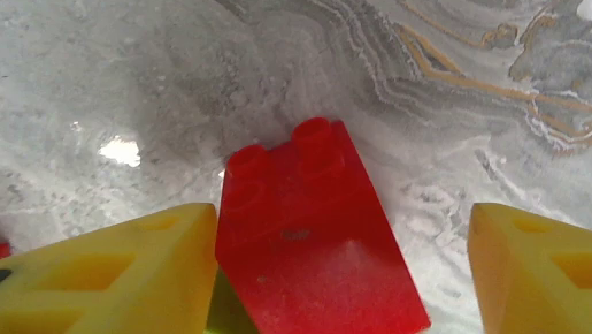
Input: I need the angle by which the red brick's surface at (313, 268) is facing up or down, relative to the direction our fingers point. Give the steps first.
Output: Normal (right, down, forward): (0.09, 0.46, -0.88)
Fingers: (0.09, -0.63, 0.77)
Result: up by 11°
